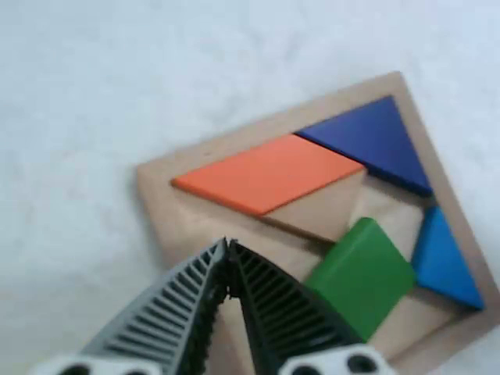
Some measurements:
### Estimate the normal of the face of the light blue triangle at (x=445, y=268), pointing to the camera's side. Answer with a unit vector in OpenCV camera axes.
[0.18, -0.20, -0.96]

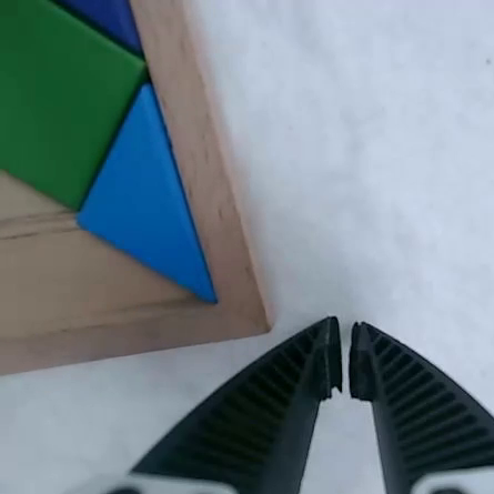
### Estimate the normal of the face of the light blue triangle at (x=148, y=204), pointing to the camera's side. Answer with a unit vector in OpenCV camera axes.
[-0.24, 0.34, -0.91]

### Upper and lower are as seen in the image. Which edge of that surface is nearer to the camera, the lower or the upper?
the upper edge

